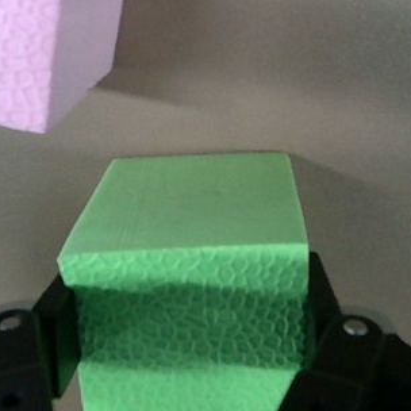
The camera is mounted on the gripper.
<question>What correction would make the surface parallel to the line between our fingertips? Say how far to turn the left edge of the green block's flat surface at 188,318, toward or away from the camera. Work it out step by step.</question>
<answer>Normal (right, down, forward): (-0.05, 0.43, -0.90)
Line between the fingertips: (1.00, -0.01, -0.05)
Result: turn it 1 deg toward the camera</answer>
